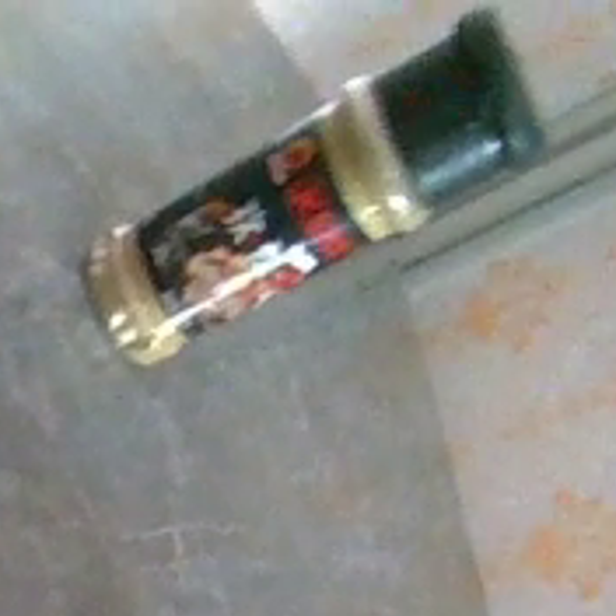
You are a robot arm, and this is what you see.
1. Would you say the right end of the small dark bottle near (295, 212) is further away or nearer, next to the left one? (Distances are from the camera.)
nearer
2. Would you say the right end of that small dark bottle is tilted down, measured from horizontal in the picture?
no
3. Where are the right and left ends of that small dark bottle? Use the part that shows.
(525, 84) and (101, 319)
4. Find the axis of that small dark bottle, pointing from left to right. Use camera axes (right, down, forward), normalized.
[0.89, -0.41, -0.19]
